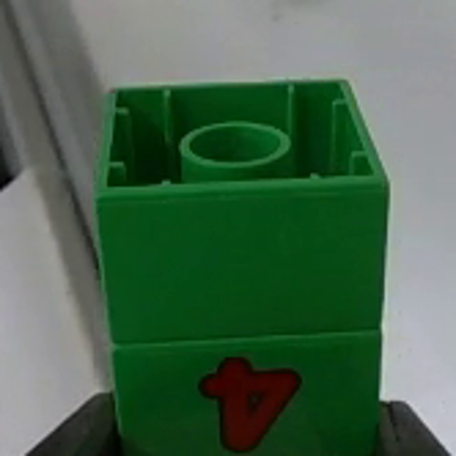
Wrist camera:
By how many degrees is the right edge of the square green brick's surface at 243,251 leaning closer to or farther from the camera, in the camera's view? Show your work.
Normal (right, down, forward): x=0.04, y=0.45, z=-0.89
Result: Farther by 4°
